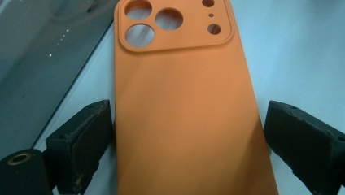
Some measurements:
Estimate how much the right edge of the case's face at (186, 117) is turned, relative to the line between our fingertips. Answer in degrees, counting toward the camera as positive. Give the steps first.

Normal (right, down, forward): x=0.01, y=-0.26, z=-0.96
Line between the fingertips: x=1.00, y=0.00, z=0.00
Result: -1

